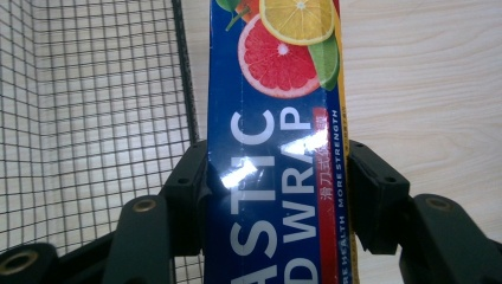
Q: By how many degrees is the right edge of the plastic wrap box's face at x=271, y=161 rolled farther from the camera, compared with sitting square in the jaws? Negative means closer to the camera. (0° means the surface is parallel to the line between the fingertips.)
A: 0
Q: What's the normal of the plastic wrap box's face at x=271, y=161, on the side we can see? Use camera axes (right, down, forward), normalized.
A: x=0.00, y=-0.17, z=-0.99
